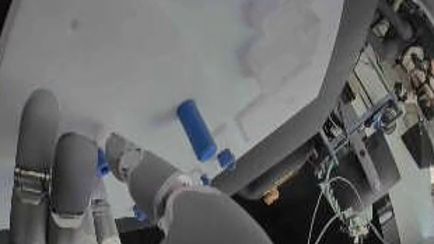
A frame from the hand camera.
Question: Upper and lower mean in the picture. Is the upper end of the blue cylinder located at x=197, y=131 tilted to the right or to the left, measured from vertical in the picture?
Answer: Left

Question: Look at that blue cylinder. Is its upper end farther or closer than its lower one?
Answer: Farther

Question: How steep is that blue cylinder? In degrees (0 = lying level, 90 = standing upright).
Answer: 87 degrees

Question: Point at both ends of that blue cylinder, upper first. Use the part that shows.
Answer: x=183, y=103 and x=209, y=159

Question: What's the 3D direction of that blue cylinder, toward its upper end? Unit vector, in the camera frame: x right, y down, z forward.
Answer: [-0.48, -0.77, 0.42]

